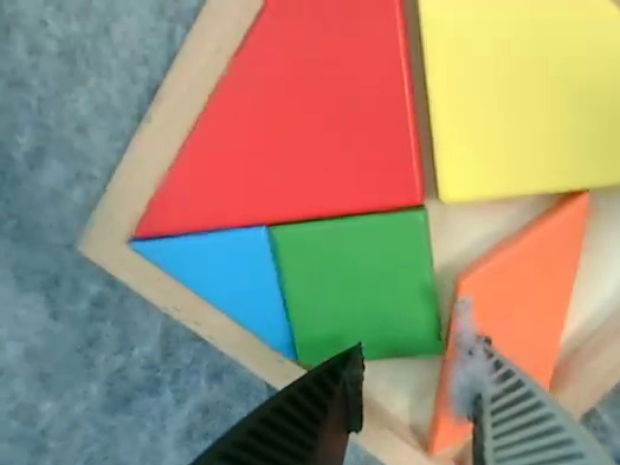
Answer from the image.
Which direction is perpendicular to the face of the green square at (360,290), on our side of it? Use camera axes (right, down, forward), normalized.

(-0.24, 0.22, -0.95)

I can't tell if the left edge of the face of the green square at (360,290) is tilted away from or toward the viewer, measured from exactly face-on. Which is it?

Away.

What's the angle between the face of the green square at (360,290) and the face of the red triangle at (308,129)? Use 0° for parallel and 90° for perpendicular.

1 degree.

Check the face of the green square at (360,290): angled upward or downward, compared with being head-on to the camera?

Down.

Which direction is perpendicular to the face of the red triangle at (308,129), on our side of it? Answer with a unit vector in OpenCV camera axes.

(-0.25, 0.22, -0.94)

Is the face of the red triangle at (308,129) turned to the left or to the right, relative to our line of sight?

Left.

